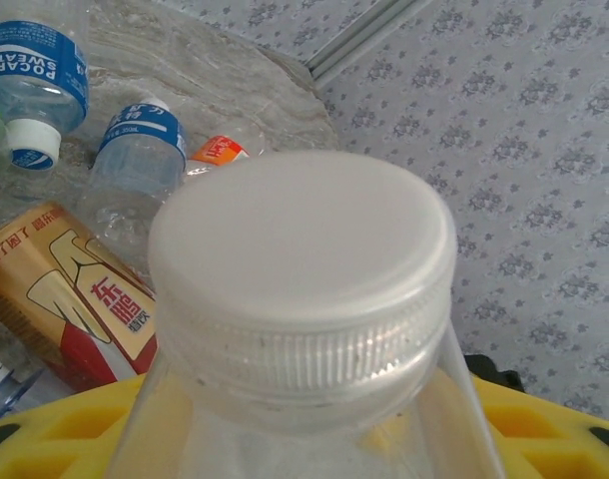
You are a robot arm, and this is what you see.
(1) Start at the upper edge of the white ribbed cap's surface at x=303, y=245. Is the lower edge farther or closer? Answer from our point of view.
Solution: closer
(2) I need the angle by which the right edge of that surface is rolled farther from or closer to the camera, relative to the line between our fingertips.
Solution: 1 degree farther
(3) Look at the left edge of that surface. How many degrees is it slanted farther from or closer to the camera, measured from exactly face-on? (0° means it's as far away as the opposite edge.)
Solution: 1 degree closer
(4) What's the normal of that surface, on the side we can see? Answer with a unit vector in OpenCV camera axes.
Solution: [0.01, -0.76, -0.65]
